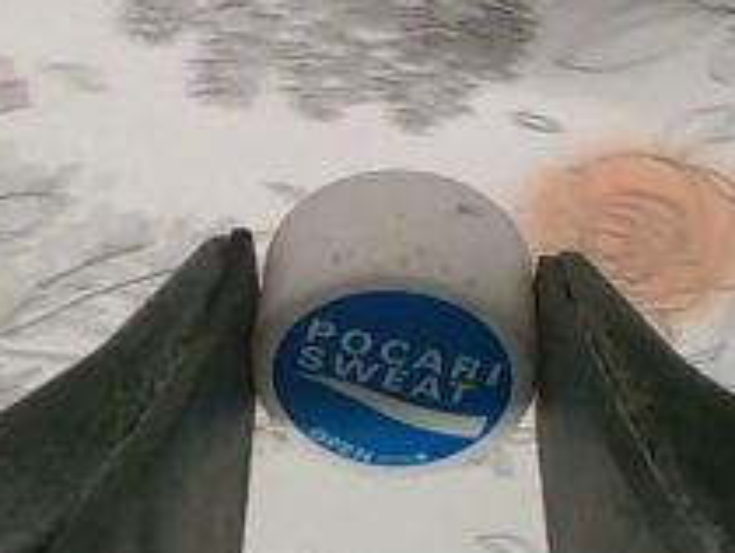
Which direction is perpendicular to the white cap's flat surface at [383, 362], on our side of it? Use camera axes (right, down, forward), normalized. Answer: (-0.04, 0.58, -0.81)
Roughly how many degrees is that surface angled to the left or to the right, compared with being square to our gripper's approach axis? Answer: Left by 1°
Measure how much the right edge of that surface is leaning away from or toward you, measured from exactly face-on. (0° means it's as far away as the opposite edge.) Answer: Toward by 2°
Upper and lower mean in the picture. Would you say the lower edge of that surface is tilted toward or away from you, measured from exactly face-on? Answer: Away
